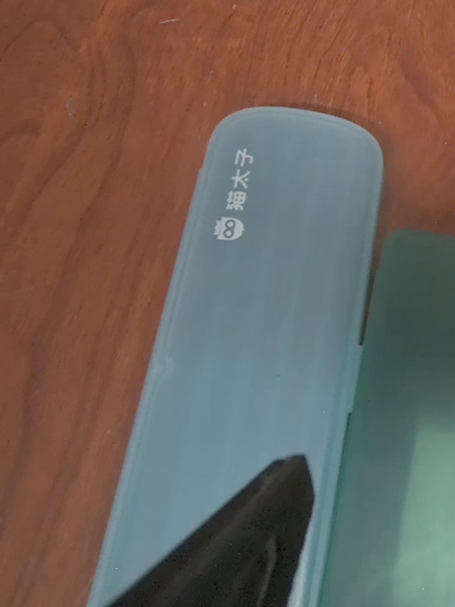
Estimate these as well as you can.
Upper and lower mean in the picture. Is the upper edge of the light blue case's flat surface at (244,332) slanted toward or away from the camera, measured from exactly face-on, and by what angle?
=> 2° away
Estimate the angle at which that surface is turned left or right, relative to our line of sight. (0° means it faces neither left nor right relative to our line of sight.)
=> 16° left
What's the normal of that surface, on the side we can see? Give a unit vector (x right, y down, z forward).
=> [-0.29, -0.08, -0.95]
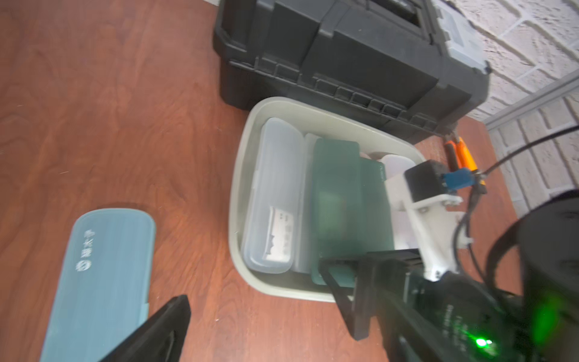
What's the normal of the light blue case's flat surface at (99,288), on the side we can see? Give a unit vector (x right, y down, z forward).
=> [0.37, -0.32, -0.87]
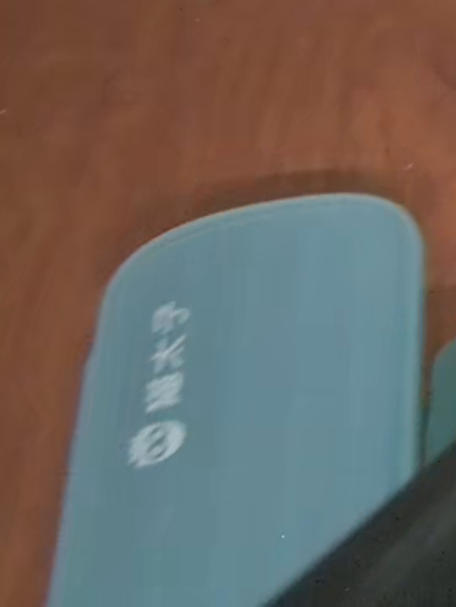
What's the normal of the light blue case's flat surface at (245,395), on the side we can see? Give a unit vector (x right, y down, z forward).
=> [-0.23, -0.14, -0.96]
